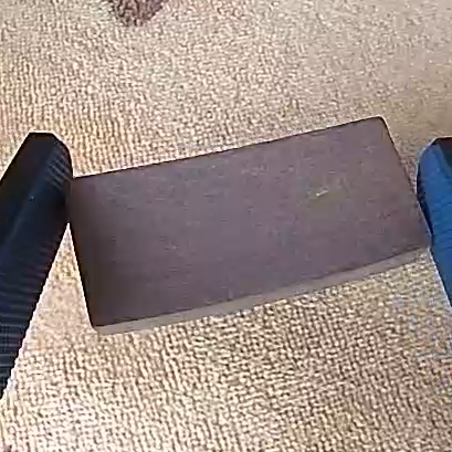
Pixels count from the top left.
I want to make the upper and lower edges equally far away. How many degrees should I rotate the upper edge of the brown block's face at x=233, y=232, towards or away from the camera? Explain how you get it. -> Normal (right, down, forward): x=0.07, y=-0.22, z=-0.97
Result: turn it towards the camera by 12 degrees
